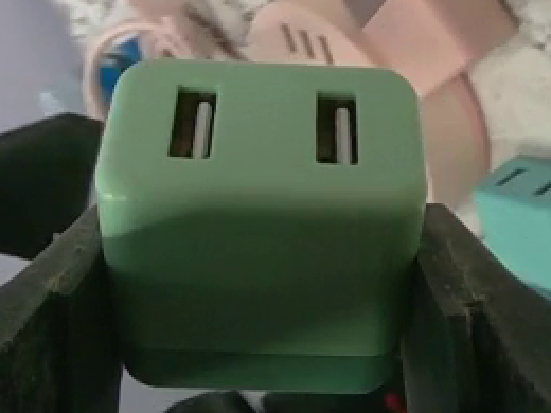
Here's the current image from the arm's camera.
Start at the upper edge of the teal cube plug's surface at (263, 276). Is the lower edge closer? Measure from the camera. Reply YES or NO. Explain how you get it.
Normal (right, down, forward): x=-0.01, y=0.69, z=-0.72
Result: NO
